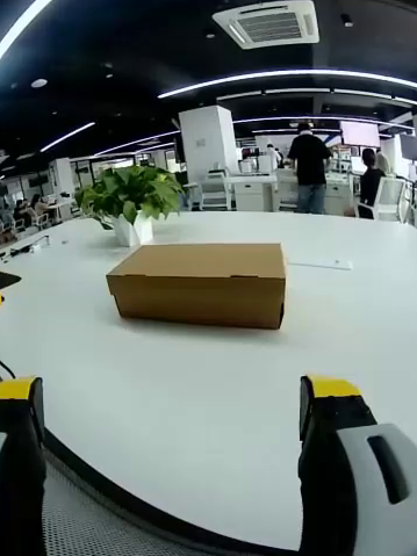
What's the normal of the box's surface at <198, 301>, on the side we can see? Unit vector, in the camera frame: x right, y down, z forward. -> (-0.22, 0.47, -0.85)
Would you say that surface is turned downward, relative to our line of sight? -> Yes
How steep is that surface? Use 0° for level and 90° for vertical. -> 88°
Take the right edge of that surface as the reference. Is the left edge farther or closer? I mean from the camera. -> Farther
